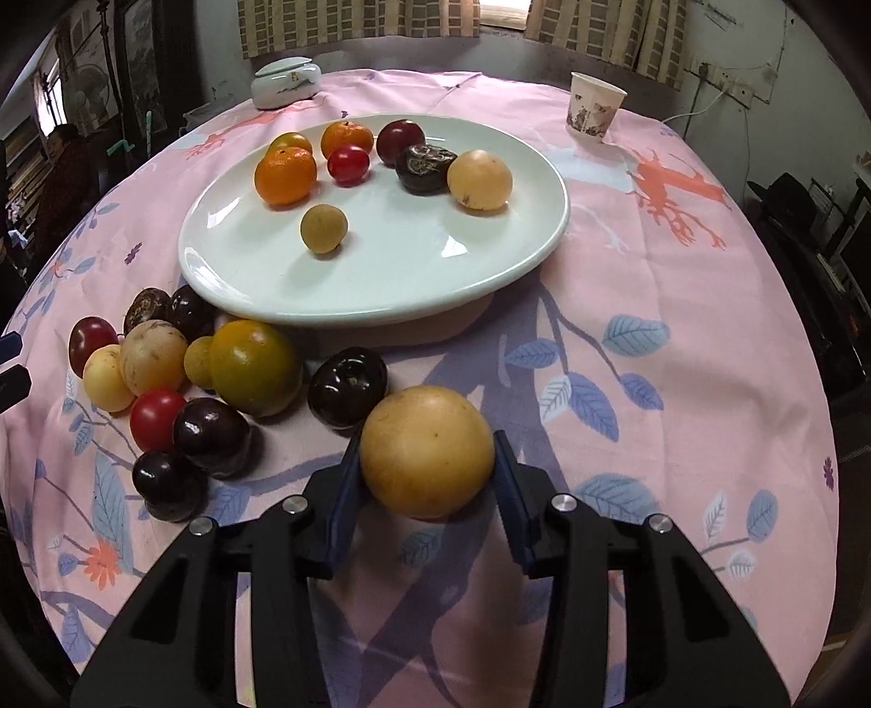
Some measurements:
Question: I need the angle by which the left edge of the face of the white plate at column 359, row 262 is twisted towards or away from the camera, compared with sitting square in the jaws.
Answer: Towards by 1°

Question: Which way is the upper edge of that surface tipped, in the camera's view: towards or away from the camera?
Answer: Away

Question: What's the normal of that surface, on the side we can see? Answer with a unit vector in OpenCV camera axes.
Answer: (0.03, -0.55, -0.84)

